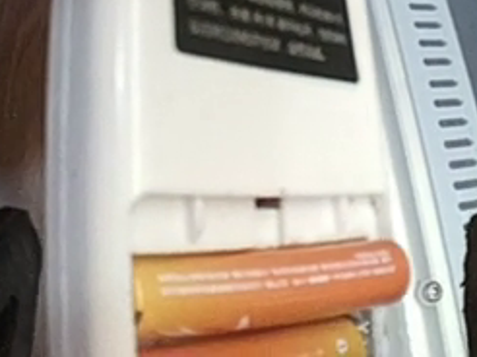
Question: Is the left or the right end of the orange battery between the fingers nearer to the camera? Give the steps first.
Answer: Ends: right x=409, y=267; left x=134, y=302
Axis, left to right (right, down, forward): (0.84, 0.00, 0.55)
Result: Left.

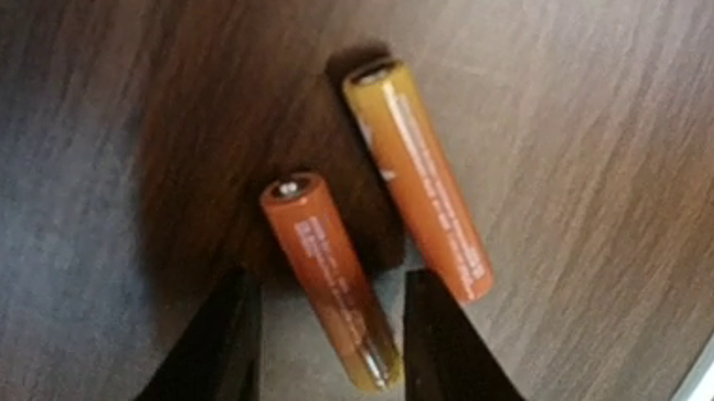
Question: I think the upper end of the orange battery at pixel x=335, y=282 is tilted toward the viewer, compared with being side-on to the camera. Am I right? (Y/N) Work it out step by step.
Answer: Ends: upper x=285, y=177; lower x=388, y=386
Axis, lower to upper (right, down, forward): (-0.36, -0.83, -0.44)
Result: Y

